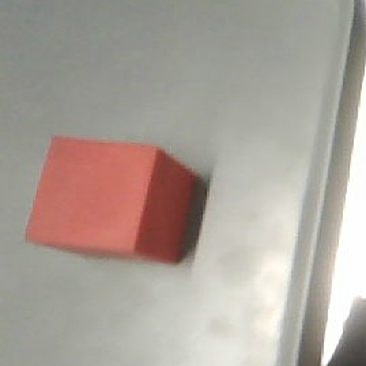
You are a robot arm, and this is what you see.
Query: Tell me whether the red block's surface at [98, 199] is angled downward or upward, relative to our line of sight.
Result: Up
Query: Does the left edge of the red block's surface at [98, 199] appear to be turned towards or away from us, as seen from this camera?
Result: Away
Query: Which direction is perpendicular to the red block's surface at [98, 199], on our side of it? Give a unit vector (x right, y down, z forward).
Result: [-0.34, -0.32, -0.89]
